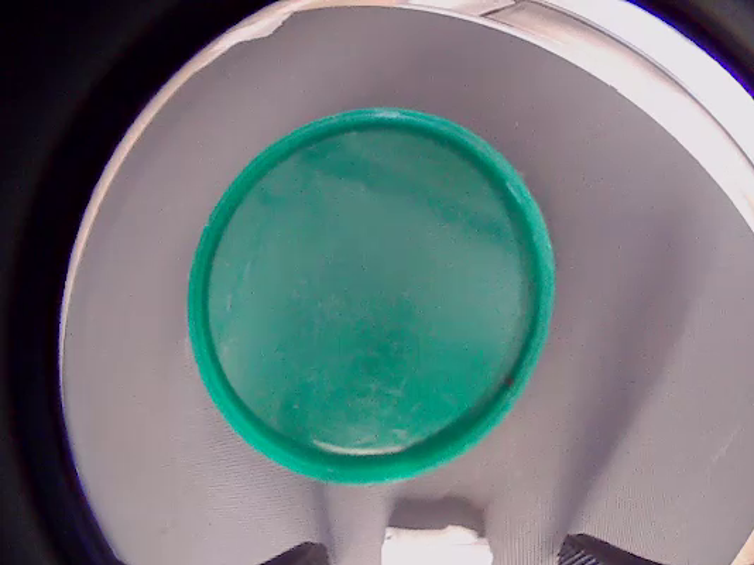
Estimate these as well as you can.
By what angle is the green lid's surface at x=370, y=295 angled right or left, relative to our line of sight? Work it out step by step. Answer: Normal (right, down, forward): (-0.12, -0.18, -0.98)
Result: Left by 8 deg.
